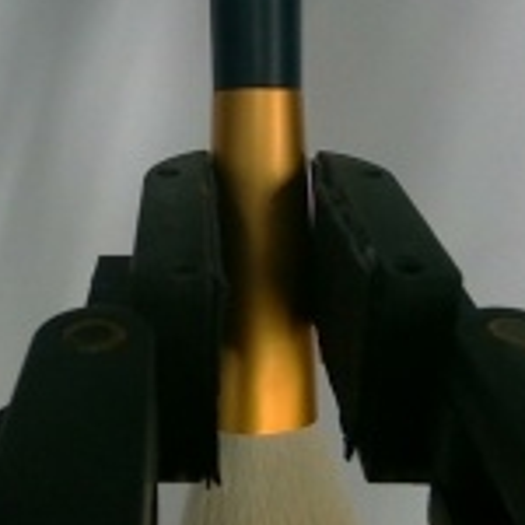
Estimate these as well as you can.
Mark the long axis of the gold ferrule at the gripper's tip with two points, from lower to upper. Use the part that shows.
column 268, row 432 and column 260, row 88
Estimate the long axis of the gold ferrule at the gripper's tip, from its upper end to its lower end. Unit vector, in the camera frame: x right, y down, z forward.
[0.02, 0.99, 0.10]
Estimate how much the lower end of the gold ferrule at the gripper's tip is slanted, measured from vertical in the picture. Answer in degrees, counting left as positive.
-1
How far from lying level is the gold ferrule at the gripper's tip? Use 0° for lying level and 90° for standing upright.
9 degrees.
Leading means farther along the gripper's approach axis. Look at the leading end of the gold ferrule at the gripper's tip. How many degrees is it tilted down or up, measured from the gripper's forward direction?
71 degrees up.
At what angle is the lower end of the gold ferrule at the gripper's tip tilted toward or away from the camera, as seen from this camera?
6 degrees away.
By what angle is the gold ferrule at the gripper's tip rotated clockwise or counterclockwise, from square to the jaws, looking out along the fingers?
2 degrees counterclockwise.
